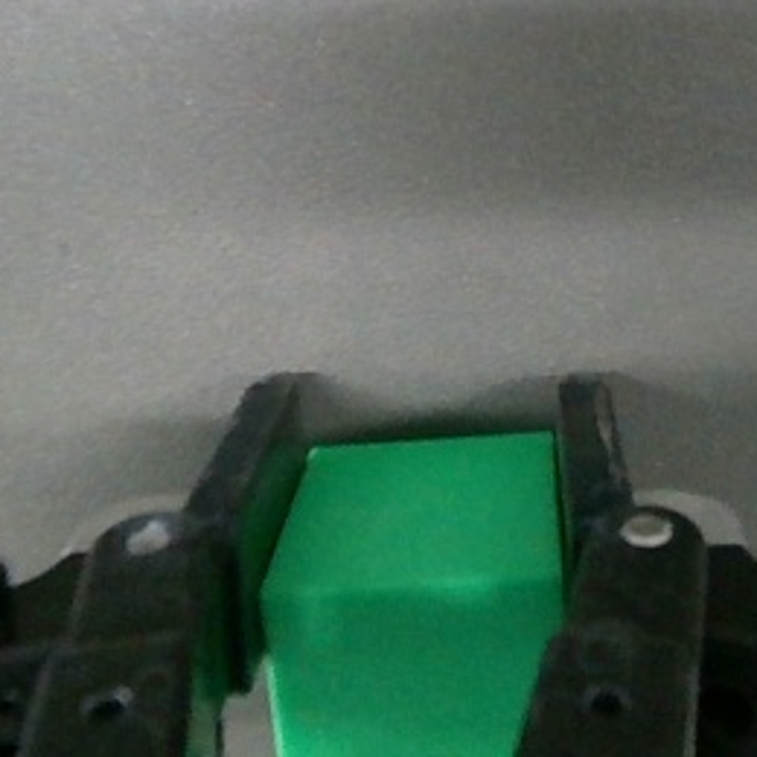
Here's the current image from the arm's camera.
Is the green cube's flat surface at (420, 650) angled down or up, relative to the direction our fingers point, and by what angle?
Down by 4 degrees
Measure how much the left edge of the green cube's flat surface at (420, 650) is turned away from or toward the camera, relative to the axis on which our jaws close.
0 degrees
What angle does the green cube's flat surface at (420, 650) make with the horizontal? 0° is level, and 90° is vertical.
1 degree
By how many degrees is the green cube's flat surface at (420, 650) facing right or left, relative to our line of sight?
Left by 4 degrees
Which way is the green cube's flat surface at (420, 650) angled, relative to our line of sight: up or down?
Down
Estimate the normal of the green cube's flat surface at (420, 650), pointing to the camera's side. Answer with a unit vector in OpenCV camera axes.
x=-0.10, y=0.41, z=-0.91
